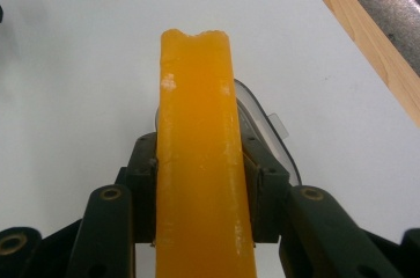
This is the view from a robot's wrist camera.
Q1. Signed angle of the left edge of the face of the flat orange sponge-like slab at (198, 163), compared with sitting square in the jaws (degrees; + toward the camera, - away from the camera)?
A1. -3

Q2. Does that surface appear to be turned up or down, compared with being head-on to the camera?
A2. Up

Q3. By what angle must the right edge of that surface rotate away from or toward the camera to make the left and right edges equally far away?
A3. Turn it 3° toward the camera

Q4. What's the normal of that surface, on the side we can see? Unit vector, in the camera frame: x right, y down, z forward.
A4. (0.09, -0.35, -0.93)

